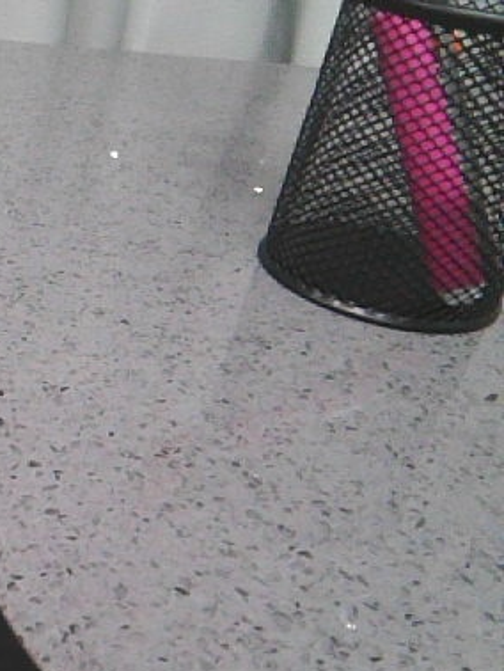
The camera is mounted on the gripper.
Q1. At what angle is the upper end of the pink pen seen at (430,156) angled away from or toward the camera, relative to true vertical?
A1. Away from the camera by 1 degree

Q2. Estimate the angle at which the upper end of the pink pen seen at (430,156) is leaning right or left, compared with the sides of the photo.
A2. Left by 13 degrees

